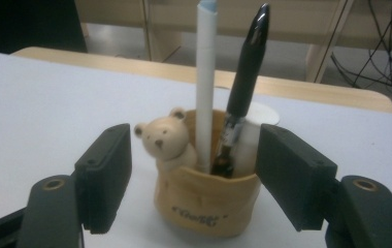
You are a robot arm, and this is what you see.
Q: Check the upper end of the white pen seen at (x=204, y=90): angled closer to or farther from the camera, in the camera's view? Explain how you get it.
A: Ends: upper (x=206, y=0); lower (x=202, y=172)
Axis, lower to upper (right, down, forward): (0.01, -0.92, -0.38)
Result: Closer
